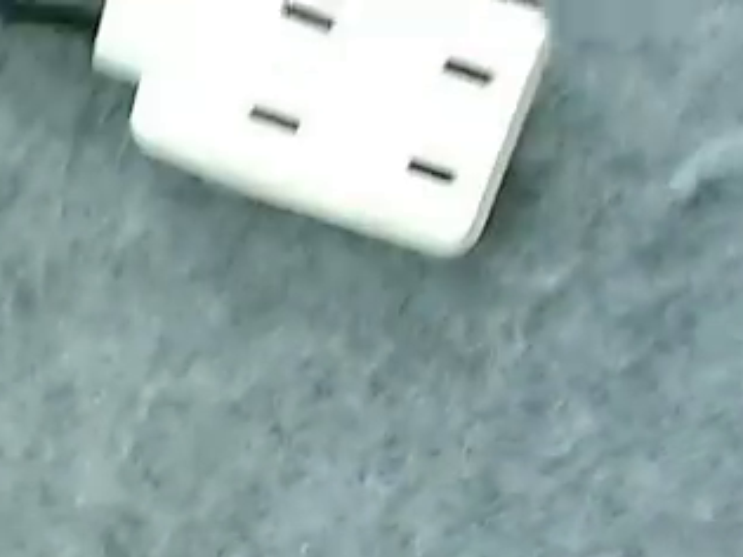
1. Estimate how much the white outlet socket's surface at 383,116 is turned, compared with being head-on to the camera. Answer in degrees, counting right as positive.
8
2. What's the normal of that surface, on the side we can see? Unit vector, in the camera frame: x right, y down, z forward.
x=0.13, y=0.08, z=-0.99
